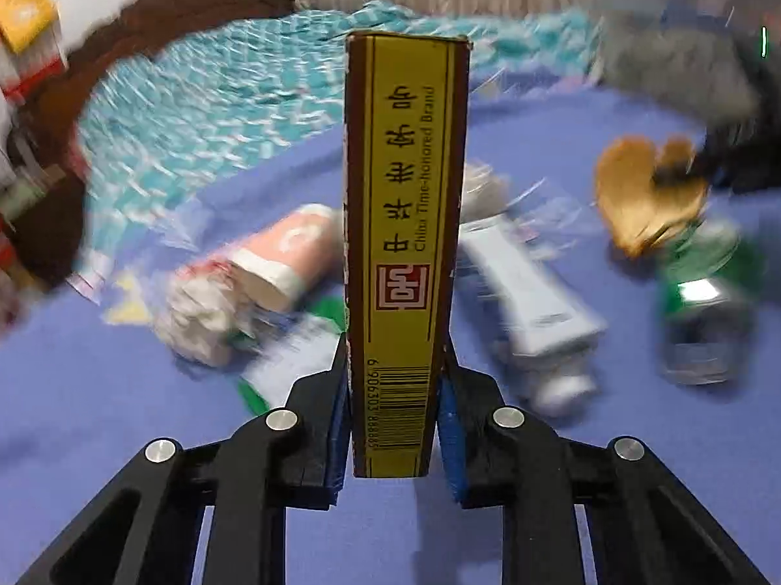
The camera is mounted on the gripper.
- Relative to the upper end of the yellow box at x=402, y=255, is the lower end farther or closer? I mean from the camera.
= farther
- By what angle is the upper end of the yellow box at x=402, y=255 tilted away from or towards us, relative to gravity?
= away by 12°
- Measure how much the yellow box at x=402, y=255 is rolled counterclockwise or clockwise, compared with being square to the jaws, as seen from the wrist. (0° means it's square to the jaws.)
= 0°
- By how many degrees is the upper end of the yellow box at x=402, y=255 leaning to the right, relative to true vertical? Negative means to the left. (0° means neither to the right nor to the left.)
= 12
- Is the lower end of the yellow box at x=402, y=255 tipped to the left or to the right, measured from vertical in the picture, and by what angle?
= left by 2°
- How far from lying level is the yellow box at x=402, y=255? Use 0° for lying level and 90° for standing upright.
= 73°
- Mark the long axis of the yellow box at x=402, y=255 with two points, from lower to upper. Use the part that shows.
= x=395, y=479 and x=407, y=31
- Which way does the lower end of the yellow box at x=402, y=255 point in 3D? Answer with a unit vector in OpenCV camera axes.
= (-0.01, 0.87, 0.50)
